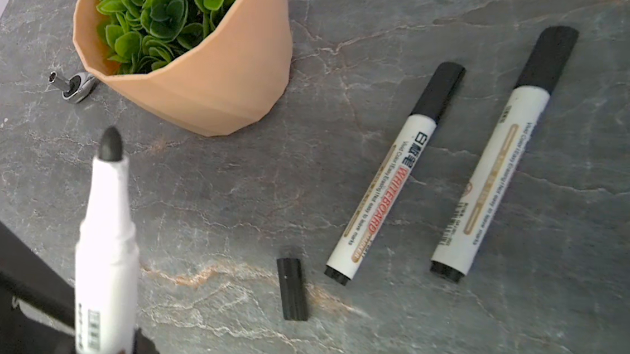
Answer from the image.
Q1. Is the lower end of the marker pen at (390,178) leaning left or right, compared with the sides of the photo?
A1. left

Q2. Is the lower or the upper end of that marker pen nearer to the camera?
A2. the lower end

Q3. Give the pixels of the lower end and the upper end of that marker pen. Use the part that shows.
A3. (335,280) and (453,62)

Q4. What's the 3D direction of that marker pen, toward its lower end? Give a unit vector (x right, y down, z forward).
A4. [-0.45, 0.87, -0.21]

